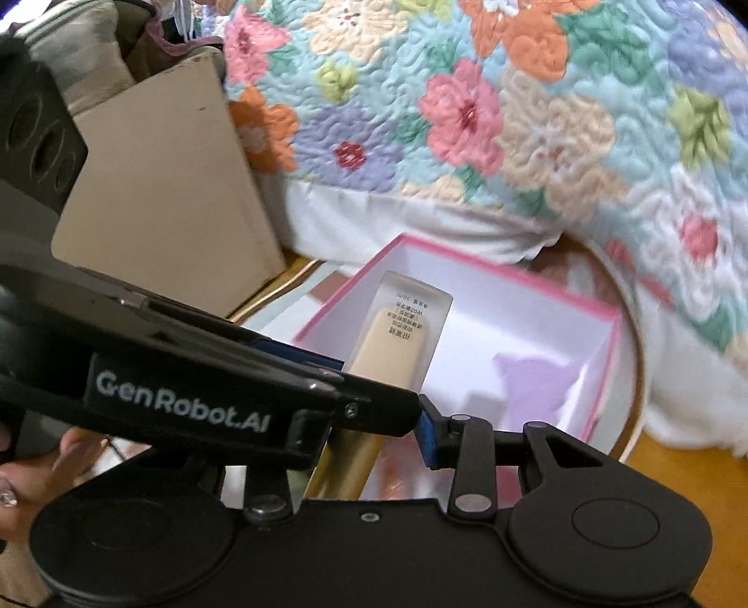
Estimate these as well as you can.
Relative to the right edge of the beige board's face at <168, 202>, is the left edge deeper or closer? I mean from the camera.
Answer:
Closer
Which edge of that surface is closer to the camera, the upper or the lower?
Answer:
Upper
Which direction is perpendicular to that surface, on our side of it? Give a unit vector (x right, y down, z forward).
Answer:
(0.75, 0.39, -0.53)
